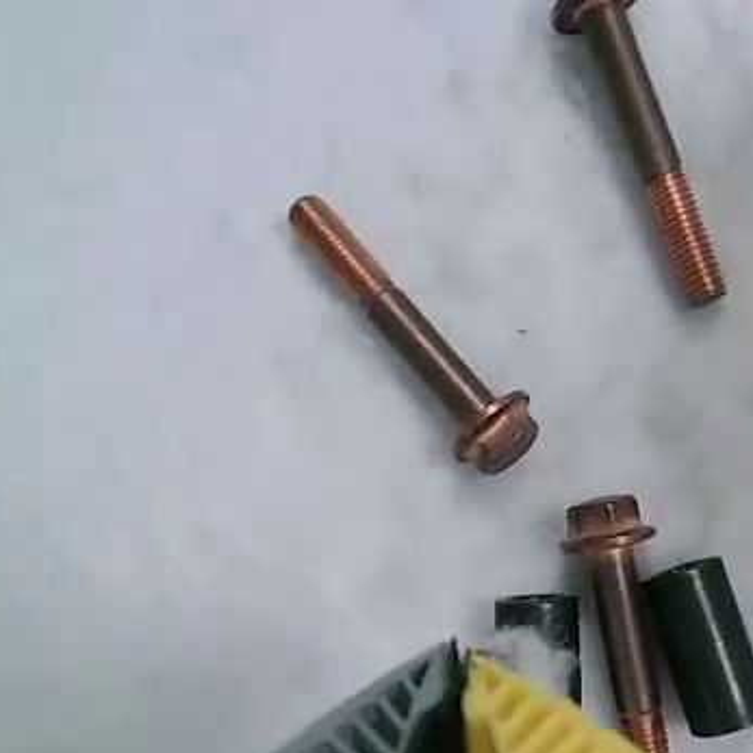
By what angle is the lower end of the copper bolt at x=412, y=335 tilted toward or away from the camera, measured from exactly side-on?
Toward the camera by 25 degrees.
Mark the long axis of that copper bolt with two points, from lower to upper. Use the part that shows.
x=517, y=460 and x=298, y=200
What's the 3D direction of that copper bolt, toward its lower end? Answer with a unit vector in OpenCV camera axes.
x=0.58, y=0.71, z=-0.40
